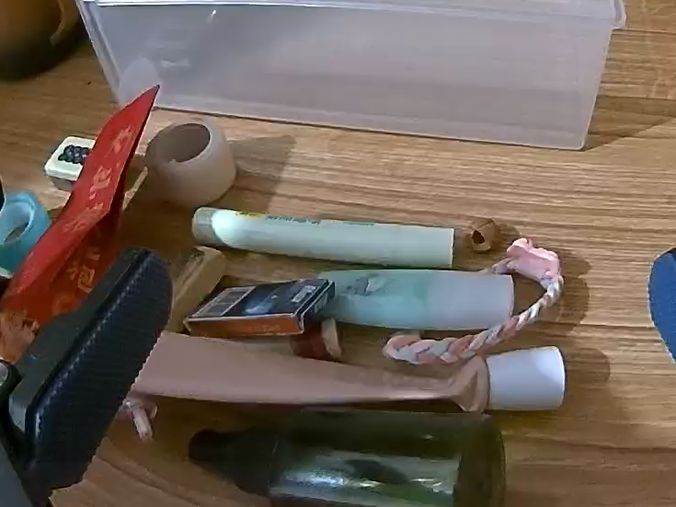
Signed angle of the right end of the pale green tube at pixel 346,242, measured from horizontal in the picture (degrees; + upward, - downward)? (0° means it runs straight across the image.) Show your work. Ends: right 503,251; left 191,224
Result: -5
